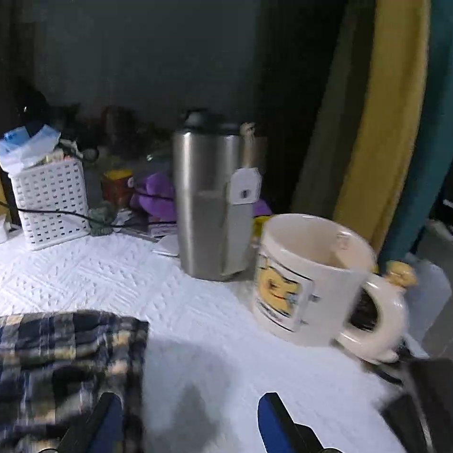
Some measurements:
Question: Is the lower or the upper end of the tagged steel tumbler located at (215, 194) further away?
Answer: The lower end

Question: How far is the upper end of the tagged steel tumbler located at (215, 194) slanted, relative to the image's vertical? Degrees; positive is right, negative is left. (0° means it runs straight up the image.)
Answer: 0

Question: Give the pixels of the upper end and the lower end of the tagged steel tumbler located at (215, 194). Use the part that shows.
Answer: (213, 108) and (214, 280)

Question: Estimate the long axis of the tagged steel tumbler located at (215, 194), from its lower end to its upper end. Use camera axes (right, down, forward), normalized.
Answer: (0.03, -0.91, -0.41)

